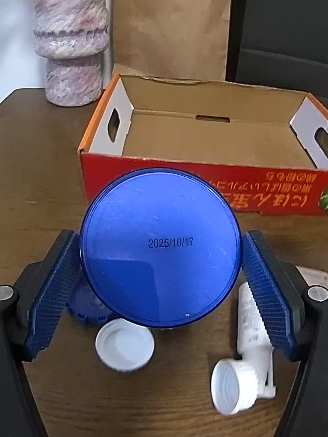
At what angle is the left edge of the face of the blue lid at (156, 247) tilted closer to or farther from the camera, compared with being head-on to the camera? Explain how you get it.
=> Normal (right, down, forward): [0.10, -0.21, -0.97]
Result: 5° closer to the camera
